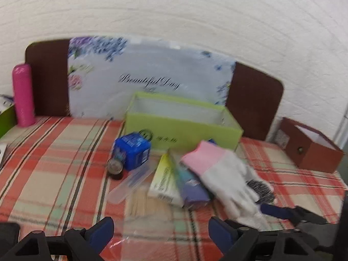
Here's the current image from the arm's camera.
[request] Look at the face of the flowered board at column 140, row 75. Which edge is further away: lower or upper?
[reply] Lower.
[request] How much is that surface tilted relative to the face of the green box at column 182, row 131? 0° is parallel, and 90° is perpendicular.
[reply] 5°.
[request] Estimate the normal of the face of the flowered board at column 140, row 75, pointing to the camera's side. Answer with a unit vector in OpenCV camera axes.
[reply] [0.12, 0.44, -0.89]
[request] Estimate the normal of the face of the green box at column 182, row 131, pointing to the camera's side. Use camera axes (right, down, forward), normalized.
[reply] [0.05, 0.49, -0.87]
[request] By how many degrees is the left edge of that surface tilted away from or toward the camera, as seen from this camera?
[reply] 6° toward.
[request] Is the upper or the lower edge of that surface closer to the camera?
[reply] Upper.
